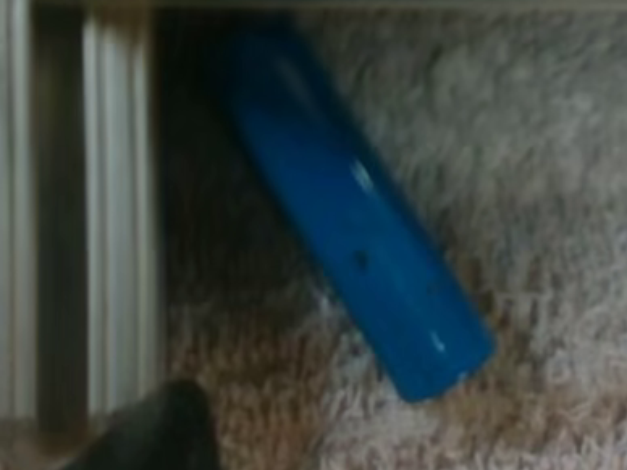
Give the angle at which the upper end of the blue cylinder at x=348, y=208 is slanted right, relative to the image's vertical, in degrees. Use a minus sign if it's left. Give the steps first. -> Ends: upper x=240, y=33; lower x=455, y=384
Result: -31
